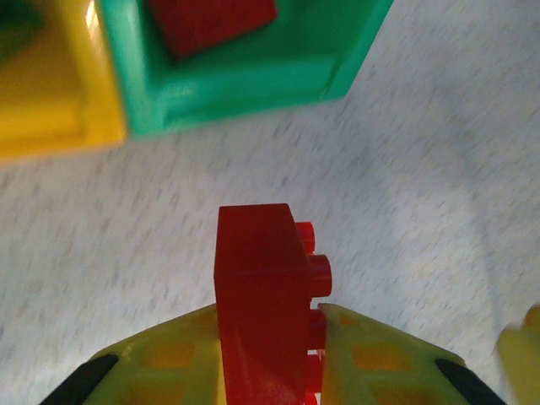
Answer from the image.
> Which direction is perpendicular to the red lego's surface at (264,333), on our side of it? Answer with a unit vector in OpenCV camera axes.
x=0.13, y=0.38, z=-0.92
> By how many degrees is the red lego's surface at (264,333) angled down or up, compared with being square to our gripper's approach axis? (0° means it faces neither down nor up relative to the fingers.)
up by 5°
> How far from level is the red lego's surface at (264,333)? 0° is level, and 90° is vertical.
22°
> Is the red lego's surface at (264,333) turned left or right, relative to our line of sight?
right
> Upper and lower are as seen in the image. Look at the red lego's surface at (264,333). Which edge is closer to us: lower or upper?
upper
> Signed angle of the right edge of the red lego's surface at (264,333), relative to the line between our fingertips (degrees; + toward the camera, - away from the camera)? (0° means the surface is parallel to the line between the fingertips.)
-8
